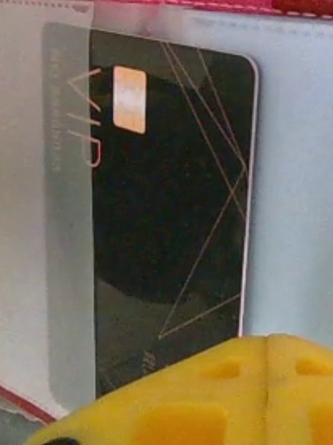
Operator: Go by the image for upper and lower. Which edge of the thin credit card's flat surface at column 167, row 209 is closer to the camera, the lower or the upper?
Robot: Upper.
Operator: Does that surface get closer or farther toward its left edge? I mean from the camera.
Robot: Farther.
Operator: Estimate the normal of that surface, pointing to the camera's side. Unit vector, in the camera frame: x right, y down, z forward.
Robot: x=-0.67, y=0.26, z=-0.69
